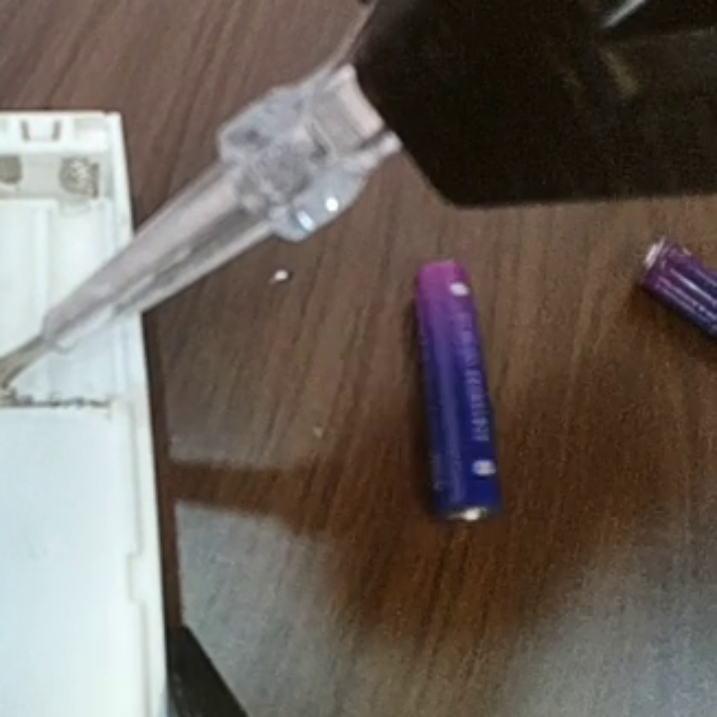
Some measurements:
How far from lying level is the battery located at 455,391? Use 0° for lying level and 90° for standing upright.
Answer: 1 deg.
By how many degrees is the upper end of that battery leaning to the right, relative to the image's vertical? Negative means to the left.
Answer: -5
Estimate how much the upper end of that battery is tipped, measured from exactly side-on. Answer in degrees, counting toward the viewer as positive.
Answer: -25
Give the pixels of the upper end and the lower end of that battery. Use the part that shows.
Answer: 438,261 and 463,522
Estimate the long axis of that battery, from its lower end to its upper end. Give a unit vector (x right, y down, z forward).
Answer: [-0.05, -0.89, 0.46]
